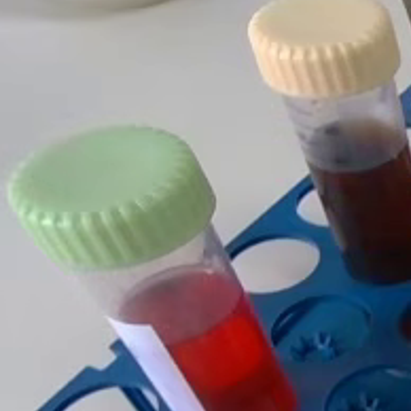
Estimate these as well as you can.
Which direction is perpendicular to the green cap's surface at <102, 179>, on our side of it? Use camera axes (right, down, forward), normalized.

x=-0.25, y=-0.72, z=-0.65

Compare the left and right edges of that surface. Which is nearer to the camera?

The right edge.

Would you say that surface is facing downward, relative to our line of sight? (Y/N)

N

